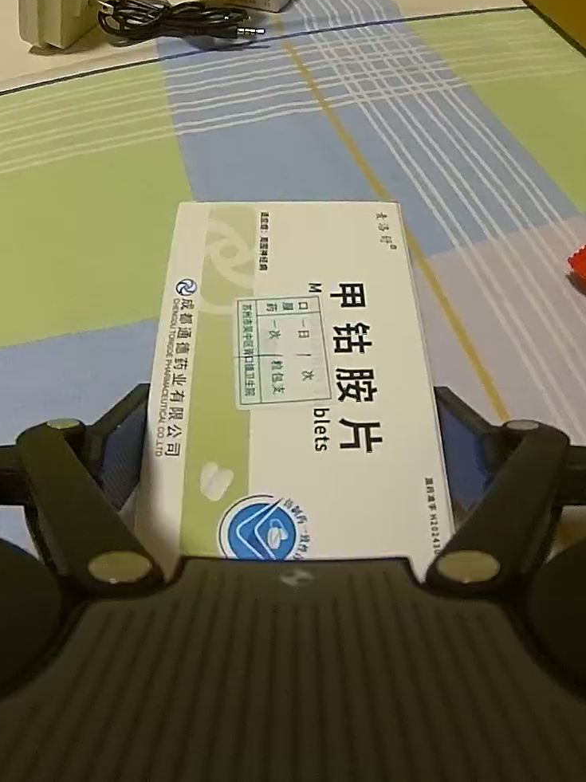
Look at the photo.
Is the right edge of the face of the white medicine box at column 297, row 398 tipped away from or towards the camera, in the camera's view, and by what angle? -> 1° away from the camera
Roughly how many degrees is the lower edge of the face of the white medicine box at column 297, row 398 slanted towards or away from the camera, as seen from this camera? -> 28° towards the camera
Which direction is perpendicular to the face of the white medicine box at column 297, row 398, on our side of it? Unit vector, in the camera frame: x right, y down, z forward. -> x=0.01, y=-0.47, z=-0.88
